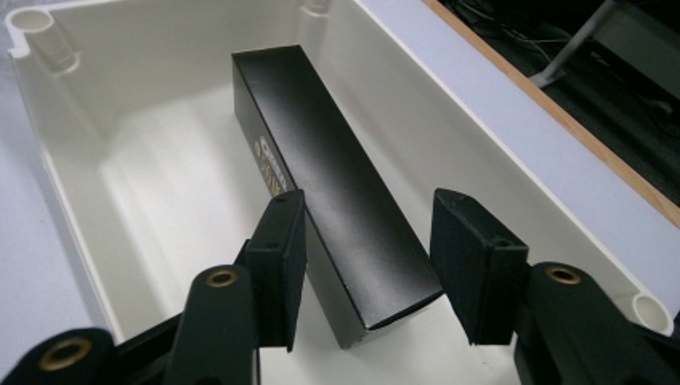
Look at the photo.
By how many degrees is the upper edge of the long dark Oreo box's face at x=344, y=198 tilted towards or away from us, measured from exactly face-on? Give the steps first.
Normal (right, down, forward): x=0.20, y=-0.50, z=-0.84
Result: 30 deg away
